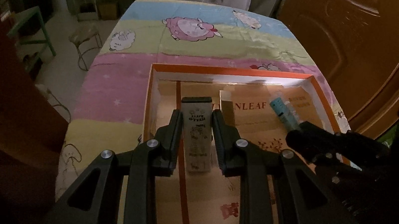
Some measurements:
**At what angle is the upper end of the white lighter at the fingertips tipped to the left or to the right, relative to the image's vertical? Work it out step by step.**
Ends: upper x=196, y=96; lower x=198, y=172
Result: 2° left.

